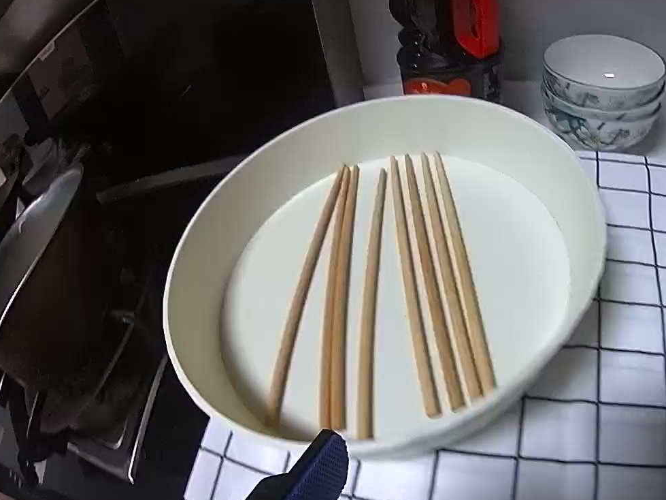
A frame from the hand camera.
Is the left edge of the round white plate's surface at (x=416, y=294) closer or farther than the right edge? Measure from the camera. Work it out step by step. Normal (right, down, forward): (-0.32, -0.65, -0.68)
Result: farther
